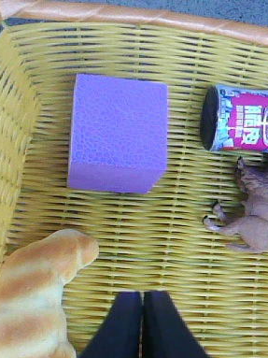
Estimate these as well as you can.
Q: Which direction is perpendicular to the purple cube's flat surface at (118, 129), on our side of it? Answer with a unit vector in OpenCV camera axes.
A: [0.16, -0.32, -0.93]
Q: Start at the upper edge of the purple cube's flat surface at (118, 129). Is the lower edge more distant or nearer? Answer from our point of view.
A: Nearer.
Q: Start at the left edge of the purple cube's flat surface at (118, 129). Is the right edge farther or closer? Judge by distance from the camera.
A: Farther.
